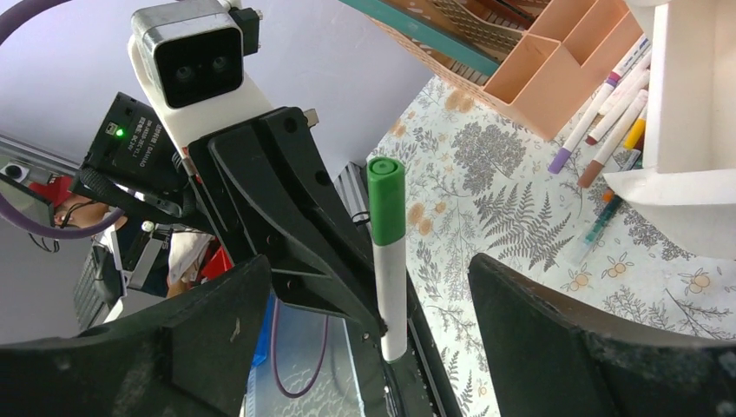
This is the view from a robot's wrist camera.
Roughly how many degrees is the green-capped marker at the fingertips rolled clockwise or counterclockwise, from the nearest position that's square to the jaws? 3 degrees counterclockwise
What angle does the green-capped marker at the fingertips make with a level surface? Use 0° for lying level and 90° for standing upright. 43 degrees
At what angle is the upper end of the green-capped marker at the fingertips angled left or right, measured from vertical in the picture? 3 degrees left
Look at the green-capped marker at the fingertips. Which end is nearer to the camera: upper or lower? The upper end
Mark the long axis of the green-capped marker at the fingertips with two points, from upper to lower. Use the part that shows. (385, 157) and (395, 361)
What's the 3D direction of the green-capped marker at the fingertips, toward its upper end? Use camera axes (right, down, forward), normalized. (-0.07, -0.75, -0.65)
